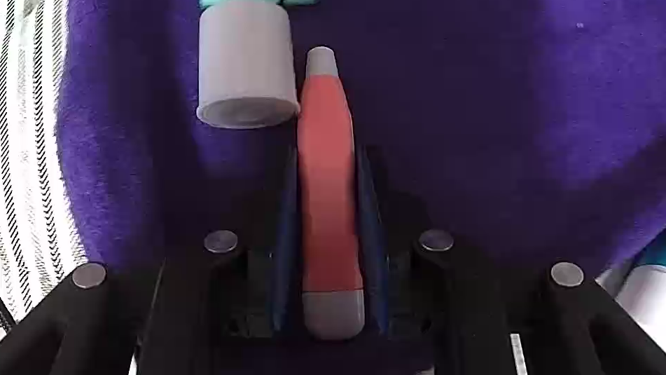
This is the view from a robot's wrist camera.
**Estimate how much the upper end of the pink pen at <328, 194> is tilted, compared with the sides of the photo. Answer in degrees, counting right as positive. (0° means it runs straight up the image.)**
-2

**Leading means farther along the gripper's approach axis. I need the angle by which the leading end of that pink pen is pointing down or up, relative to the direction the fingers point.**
Up by 44 deg.

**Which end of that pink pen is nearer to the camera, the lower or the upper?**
The lower end.

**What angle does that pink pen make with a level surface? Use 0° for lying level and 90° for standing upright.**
4 deg.

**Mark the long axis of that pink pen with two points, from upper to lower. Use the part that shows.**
<325, 47> and <332, 340>

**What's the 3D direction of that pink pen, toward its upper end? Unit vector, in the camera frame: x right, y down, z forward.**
x=-0.03, y=-0.98, z=0.21

